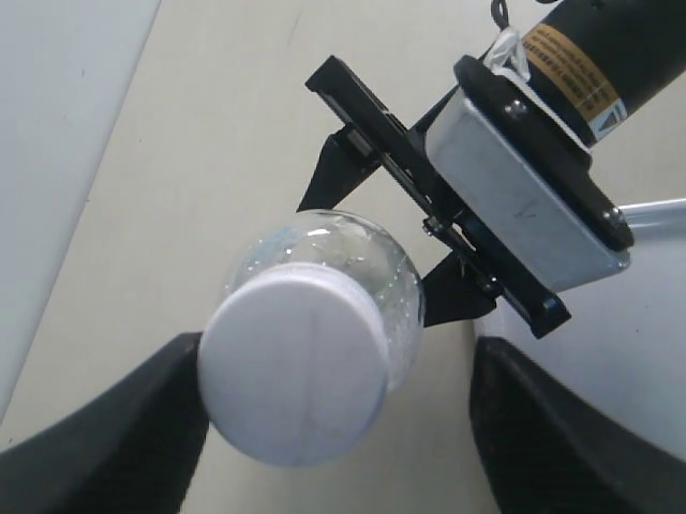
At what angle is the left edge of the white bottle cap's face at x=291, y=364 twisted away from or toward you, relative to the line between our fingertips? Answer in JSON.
{"direction": "away", "degrees": 4}

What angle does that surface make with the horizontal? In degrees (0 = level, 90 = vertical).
22 deg

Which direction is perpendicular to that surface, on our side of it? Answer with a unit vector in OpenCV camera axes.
x=-0.06, y=0.01, z=-1.00

